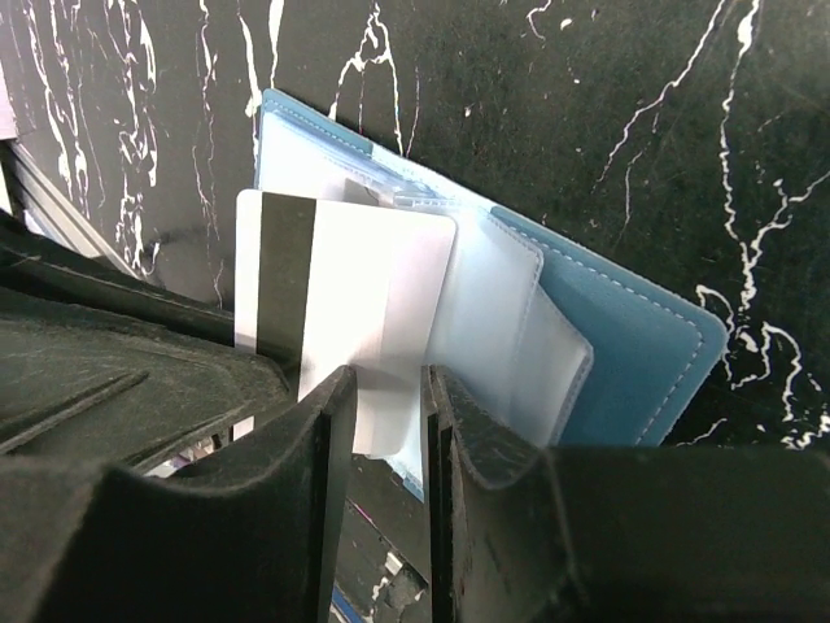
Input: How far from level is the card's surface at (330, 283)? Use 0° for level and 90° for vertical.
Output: 43°
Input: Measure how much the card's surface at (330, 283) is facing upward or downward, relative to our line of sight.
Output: down by 21°
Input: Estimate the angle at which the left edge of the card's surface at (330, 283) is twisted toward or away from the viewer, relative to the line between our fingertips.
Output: away by 1°
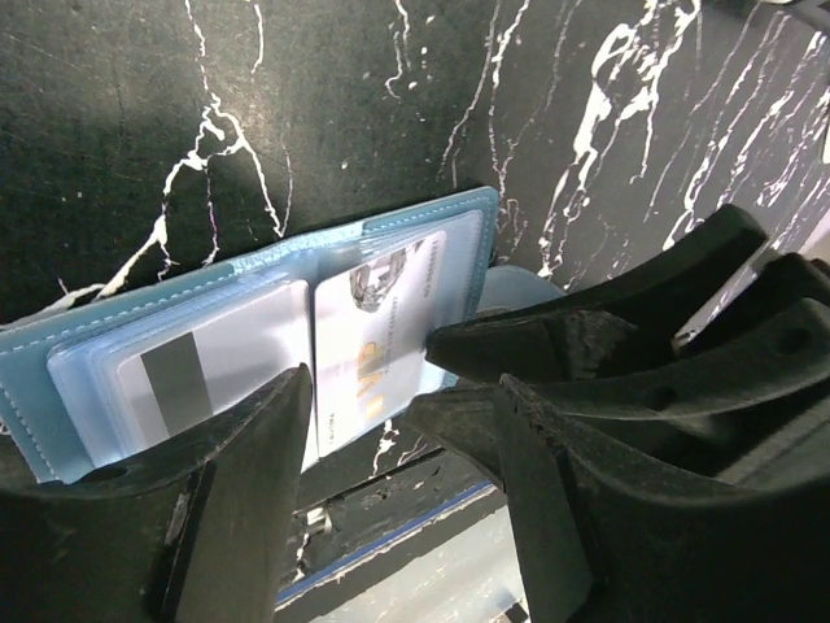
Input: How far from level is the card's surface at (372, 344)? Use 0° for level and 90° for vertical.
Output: 3°
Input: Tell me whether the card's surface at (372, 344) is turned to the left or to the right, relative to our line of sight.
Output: right
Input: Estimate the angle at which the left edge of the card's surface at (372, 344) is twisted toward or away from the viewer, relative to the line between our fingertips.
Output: toward by 40°
